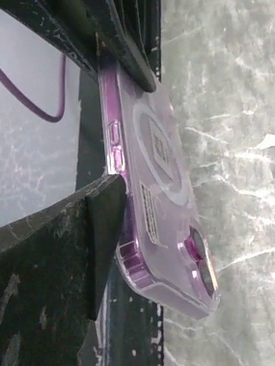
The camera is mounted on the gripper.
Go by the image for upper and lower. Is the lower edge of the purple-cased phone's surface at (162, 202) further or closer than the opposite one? Closer
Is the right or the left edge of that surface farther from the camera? Right
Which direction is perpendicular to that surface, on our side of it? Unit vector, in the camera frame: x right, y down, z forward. (0.84, -0.39, -0.38)
